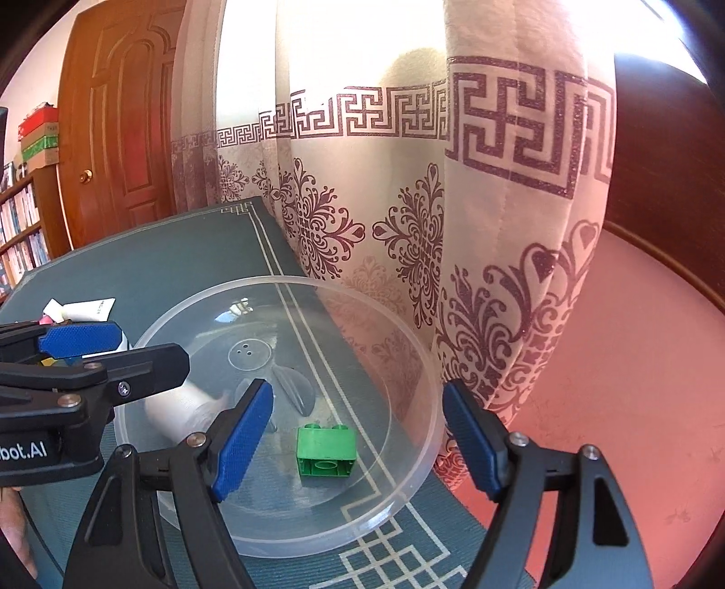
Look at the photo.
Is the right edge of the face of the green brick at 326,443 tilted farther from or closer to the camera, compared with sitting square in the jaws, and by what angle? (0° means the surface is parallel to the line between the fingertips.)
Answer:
5° farther from the camera
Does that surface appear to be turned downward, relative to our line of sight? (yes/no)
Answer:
No
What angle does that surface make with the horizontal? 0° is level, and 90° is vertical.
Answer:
3°
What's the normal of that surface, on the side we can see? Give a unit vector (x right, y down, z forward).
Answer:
x=0.10, y=-0.81, z=-0.58
